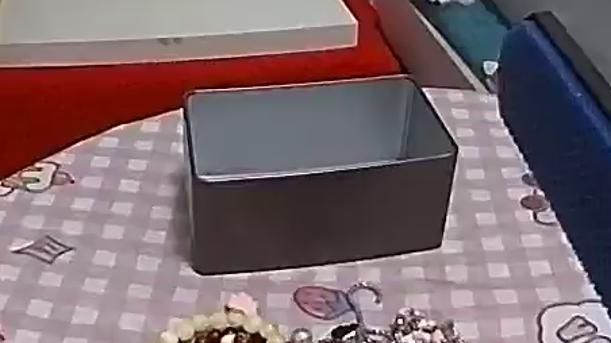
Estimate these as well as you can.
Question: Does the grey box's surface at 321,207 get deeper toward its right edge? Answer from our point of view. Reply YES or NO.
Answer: YES

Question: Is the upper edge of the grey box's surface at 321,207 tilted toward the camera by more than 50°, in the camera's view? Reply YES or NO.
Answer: NO

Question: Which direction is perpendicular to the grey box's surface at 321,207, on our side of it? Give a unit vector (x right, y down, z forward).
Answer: [0.20, 0.57, -0.79]

